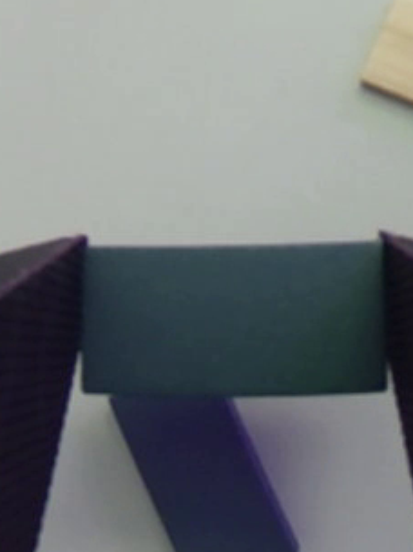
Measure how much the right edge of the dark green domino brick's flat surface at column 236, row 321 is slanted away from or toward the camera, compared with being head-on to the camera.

toward by 1 degree

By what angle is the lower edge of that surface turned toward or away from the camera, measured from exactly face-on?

away by 7 degrees

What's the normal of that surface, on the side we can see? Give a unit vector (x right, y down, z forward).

x=-0.06, y=0.06, z=-1.00

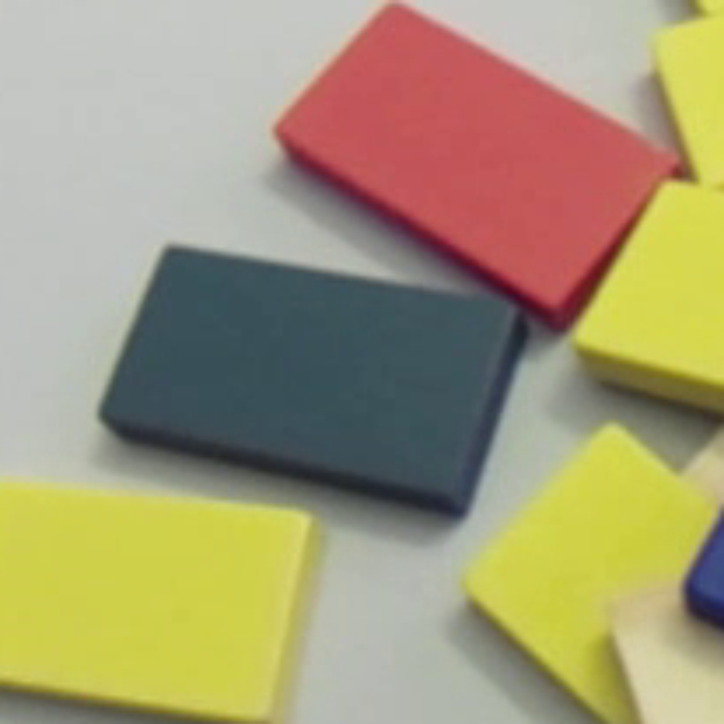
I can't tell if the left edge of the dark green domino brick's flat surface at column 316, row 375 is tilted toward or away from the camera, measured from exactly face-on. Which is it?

away

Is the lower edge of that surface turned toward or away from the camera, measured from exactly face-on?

toward

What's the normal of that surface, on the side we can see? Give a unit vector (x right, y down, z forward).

x=-0.31, y=-0.41, z=-0.86

